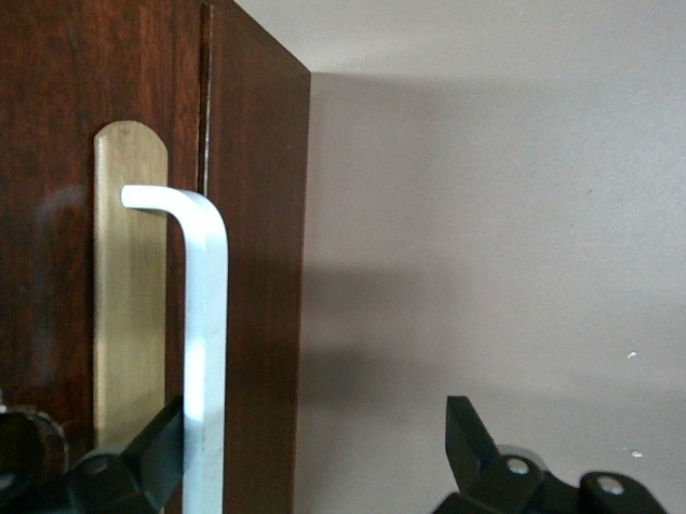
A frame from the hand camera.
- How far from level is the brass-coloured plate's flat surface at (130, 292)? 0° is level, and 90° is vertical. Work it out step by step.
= Normal (right, down, forward): [0.94, 0.06, -0.33]
Up: [-0.33, 0.05, -0.94]
Result: 90 deg.
